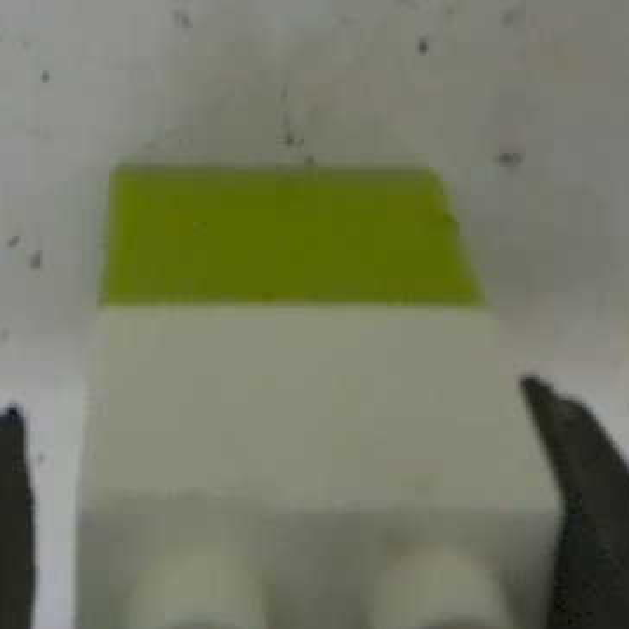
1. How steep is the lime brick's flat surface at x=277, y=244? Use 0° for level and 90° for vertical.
89°
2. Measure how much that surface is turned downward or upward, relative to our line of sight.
58° up
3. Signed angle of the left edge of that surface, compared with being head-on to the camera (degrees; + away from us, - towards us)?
-4
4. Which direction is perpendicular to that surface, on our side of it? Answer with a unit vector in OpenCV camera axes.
[0.05, -0.82, -0.57]
